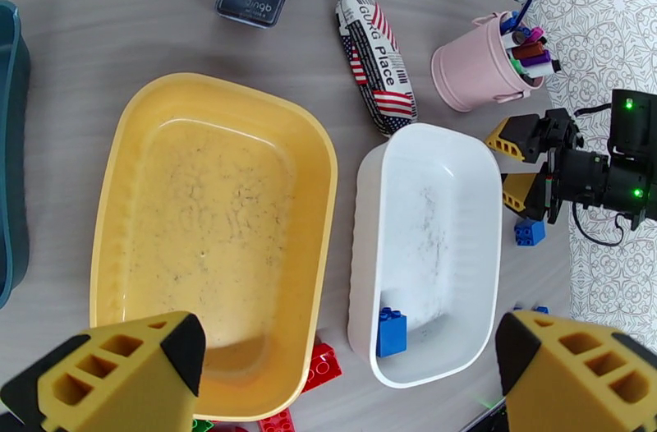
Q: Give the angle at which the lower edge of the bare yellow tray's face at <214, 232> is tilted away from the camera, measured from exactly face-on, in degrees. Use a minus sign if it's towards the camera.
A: 3
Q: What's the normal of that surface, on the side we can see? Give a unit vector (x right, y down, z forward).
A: [0.44, 0.00, -0.90]
